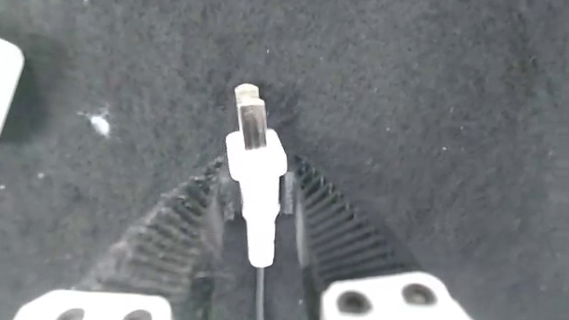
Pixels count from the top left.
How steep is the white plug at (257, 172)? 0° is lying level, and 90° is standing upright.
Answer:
4°
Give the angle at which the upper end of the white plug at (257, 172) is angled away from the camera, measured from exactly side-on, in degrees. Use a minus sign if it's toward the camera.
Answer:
-26
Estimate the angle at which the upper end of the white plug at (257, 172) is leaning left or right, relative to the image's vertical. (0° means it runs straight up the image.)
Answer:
left by 5°
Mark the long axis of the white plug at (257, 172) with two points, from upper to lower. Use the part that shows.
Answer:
(250, 84) and (264, 267)
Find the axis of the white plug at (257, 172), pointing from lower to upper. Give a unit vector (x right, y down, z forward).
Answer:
(-0.05, -0.92, -0.39)
